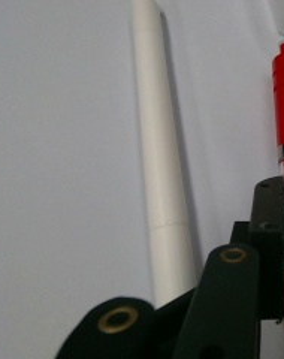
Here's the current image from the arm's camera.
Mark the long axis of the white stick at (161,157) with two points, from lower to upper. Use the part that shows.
(177,302) and (145,0)
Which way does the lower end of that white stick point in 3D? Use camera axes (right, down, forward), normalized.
[0.06, 0.89, -0.46]
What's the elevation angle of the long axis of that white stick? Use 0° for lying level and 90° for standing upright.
0°.
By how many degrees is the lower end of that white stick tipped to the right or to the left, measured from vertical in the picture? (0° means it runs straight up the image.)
6° right.
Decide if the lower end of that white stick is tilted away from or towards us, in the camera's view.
Towards.
